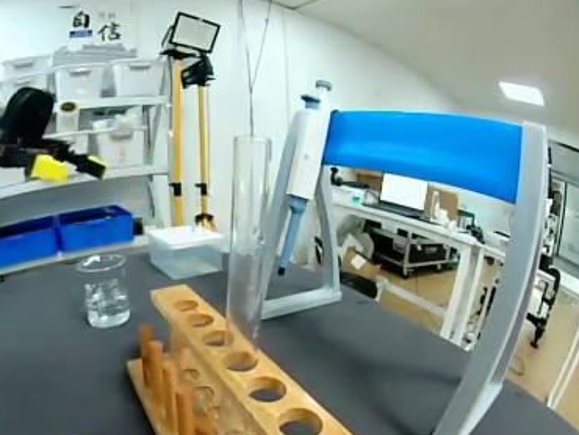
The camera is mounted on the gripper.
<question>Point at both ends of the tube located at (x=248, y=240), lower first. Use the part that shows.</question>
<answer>(x=241, y=345) and (x=251, y=136)</answer>
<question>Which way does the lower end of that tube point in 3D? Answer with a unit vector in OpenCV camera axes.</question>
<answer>x=-0.09, y=0.99, z=0.12</answer>
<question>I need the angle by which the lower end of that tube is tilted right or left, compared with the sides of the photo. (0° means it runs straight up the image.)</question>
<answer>3 degrees left</answer>
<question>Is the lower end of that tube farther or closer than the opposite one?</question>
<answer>farther</answer>
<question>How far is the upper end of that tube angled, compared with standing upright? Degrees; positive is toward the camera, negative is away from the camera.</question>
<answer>-2</answer>
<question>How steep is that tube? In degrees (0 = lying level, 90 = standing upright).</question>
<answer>87 degrees</answer>
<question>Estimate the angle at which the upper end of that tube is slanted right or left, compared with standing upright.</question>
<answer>2 degrees right</answer>
